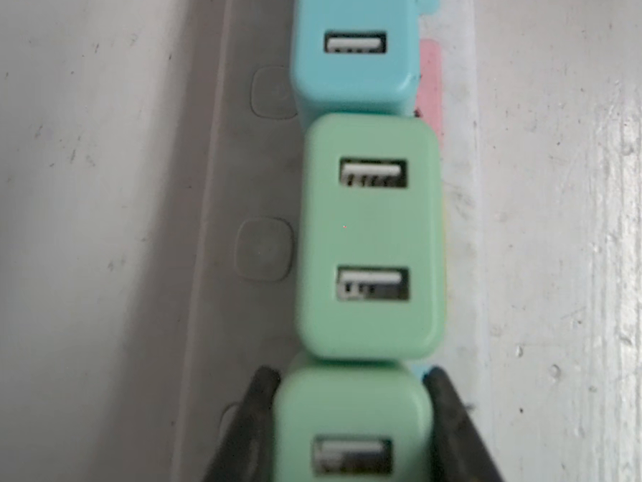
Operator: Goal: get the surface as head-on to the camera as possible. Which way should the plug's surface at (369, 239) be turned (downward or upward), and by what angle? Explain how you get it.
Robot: Normal (right, down, forward): x=-0.05, y=-0.11, z=-0.99
Result: turn it 6 degrees down
